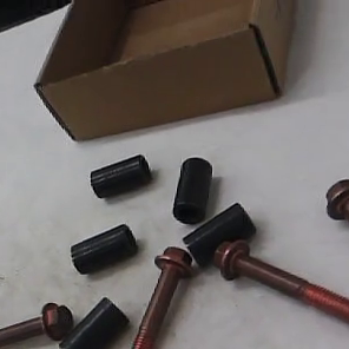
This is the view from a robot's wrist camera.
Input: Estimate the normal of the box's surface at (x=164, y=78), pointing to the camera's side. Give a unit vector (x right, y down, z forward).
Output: x=-0.16, y=0.70, z=-0.70
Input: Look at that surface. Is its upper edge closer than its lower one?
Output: yes
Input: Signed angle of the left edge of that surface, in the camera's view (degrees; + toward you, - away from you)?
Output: -12
